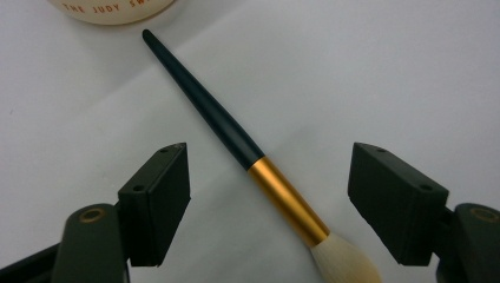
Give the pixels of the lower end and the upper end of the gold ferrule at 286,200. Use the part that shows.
322,241 and 254,163
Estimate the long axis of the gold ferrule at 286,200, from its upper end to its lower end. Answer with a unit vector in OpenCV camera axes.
(0.64, 0.74, -0.20)
